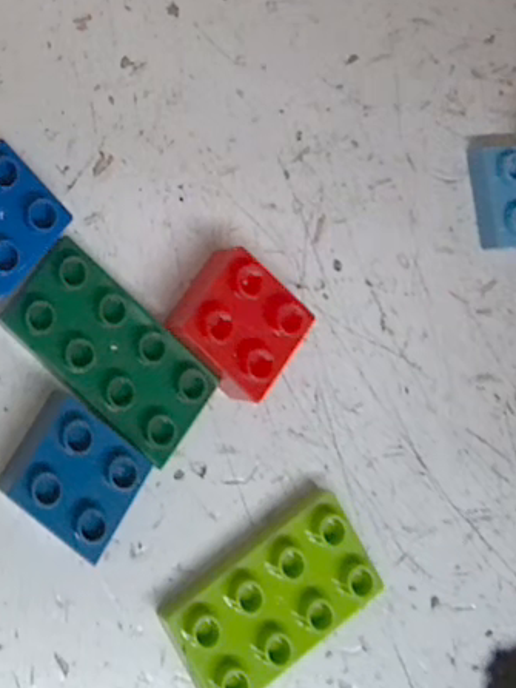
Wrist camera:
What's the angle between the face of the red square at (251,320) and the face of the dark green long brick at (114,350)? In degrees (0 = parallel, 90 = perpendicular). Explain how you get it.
Normal (right, down, forward): (0.30, 0.00, -0.96)
Other normal: (0.36, 0.03, -0.93)
Result: 4 degrees

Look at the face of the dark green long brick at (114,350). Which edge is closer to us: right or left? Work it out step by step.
Normal (right, down, forward): (0.36, 0.03, -0.93)
Result: left

